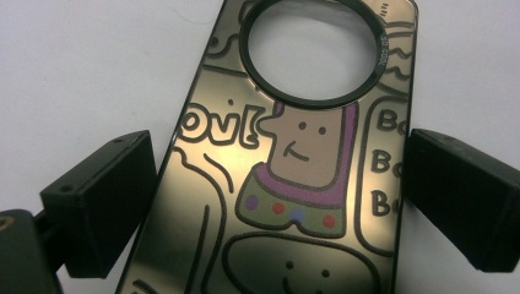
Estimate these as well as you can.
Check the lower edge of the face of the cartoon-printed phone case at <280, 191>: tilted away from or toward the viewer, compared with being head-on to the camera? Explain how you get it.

Normal (right, down, forward): [0.00, -0.31, -0.95]
Result: Toward

